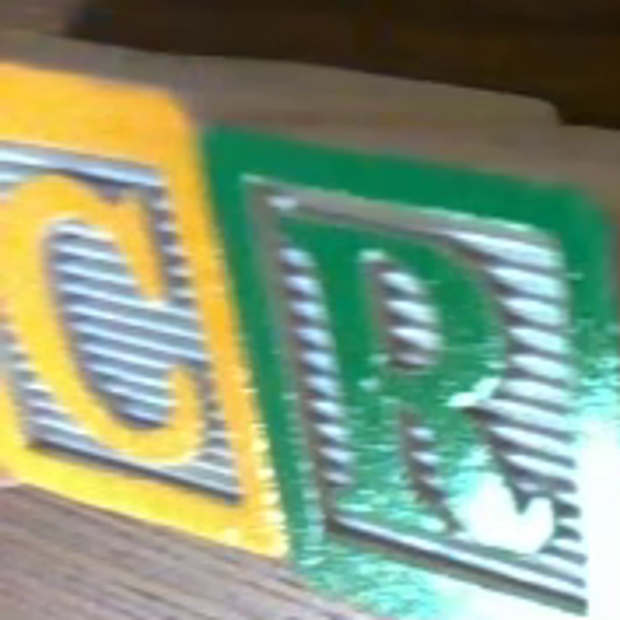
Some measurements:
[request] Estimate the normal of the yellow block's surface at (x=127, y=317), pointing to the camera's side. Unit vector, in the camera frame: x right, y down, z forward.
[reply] x=-0.81, y=0.19, z=-0.56
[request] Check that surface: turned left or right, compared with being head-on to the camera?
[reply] left
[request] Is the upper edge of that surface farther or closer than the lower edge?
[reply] closer
